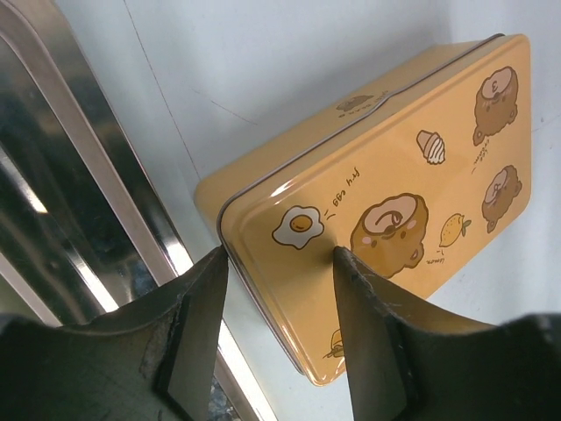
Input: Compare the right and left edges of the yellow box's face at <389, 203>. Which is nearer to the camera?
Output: Left.
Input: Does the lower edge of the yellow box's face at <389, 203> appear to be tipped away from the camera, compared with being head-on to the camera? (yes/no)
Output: Yes.
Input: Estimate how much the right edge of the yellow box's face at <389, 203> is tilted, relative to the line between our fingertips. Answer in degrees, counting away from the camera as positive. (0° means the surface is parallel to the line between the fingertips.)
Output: 29
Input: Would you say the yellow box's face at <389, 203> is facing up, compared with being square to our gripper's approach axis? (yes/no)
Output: Yes.
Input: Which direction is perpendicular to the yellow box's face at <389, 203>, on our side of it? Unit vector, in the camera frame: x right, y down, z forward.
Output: [0.47, 0.29, -0.83]
